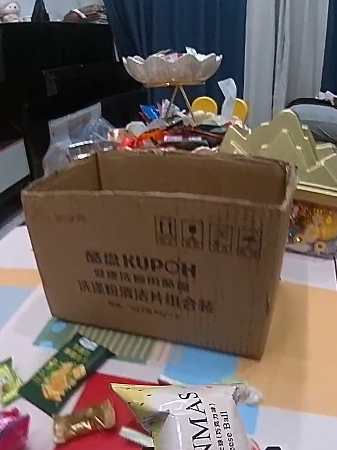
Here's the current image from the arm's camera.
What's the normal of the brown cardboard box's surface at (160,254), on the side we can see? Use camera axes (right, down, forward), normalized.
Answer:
(-0.34, 0.44, -0.83)
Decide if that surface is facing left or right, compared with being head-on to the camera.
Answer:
Left
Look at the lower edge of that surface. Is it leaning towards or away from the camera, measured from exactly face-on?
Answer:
Away from the camera
